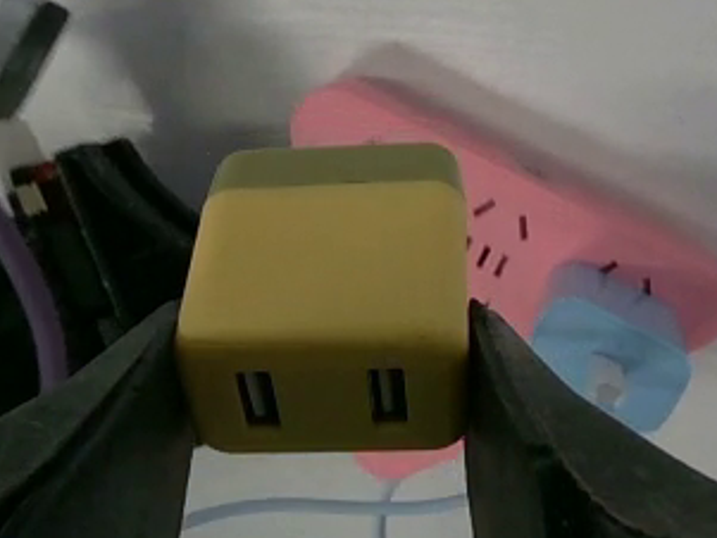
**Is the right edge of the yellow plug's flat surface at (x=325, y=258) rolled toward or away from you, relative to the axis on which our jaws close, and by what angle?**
3 degrees toward

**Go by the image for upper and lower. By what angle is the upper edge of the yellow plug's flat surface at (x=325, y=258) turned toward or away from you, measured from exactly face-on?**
42 degrees away

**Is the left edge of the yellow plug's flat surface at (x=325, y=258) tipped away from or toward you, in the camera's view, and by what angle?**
7 degrees away

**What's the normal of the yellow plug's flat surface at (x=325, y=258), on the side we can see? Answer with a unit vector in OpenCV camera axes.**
(-0.07, -0.66, -0.75)

